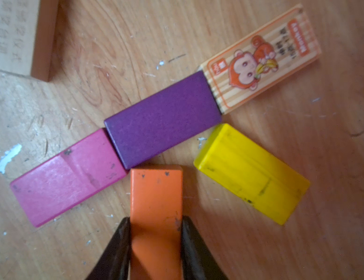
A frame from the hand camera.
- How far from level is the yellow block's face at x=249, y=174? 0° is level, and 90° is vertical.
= 1 degree
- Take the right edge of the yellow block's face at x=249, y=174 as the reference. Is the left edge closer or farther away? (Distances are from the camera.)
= Closer
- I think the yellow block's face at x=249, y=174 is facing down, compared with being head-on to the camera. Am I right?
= Yes
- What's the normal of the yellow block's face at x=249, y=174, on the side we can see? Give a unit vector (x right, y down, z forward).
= x=0.15, y=0.11, z=-0.98
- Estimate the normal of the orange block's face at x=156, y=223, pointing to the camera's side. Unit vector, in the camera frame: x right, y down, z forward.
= x=0.18, y=-0.01, z=-0.98
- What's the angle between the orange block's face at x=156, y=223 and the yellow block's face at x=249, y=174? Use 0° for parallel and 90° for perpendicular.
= 7 degrees
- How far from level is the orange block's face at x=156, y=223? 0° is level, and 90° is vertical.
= 6 degrees
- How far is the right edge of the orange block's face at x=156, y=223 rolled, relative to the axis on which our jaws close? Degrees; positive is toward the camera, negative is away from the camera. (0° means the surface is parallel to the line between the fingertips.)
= -1
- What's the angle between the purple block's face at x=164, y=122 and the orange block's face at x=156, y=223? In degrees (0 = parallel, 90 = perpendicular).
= 6 degrees
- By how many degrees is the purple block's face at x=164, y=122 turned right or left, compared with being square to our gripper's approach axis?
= 2 degrees right
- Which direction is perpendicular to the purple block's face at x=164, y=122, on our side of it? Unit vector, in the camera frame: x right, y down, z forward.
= x=0.18, y=0.10, z=-0.98
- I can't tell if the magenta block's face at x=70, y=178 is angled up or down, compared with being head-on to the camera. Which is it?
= Down
